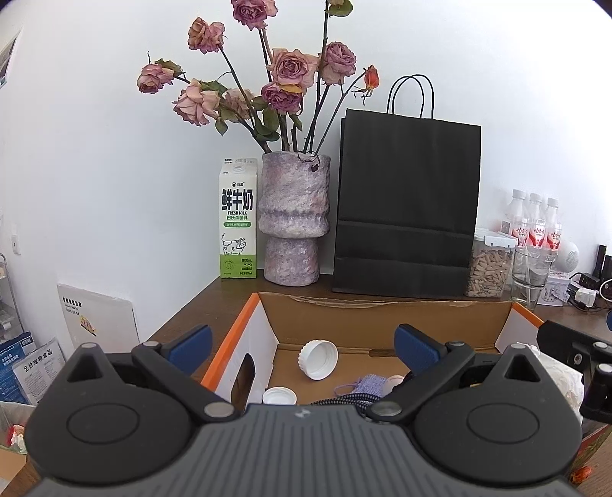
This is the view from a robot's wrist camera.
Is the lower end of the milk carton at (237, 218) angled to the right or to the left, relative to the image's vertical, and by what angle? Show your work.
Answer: Ends: lower (239, 278); upper (238, 158)
Result: 0°.
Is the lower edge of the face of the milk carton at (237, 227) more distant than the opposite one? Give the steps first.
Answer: Normal (right, down, forward): (0.13, 0.22, -0.97)
Result: Yep.
